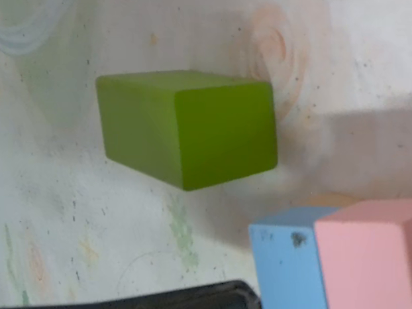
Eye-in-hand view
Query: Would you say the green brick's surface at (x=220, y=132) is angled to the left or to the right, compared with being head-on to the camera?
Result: Right
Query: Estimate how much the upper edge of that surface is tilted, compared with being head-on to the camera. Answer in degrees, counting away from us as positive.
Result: -8
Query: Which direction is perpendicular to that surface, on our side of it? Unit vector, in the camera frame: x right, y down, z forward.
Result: [0.41, 0.15, -0.90]
